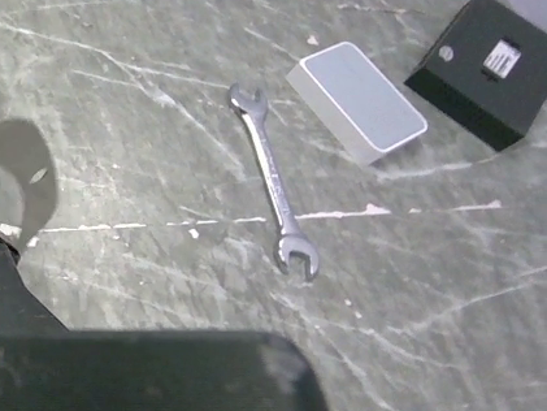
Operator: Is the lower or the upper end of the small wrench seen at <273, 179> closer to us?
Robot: lower
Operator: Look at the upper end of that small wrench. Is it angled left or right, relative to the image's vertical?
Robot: left
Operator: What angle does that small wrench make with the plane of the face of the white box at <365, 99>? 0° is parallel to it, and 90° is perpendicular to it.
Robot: 3 degrees
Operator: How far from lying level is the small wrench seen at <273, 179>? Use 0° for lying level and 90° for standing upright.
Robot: 0 degrees
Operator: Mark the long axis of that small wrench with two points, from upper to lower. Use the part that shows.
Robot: <242, 81> and <304, 281>
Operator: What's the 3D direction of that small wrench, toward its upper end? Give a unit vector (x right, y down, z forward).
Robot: [-0.25, -0.90, 0.37]
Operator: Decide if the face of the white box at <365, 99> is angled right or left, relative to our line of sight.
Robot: right
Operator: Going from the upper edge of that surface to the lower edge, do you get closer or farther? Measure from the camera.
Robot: closer
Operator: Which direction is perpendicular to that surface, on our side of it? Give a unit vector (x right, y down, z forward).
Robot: [0.48, -0.40, -0.78]
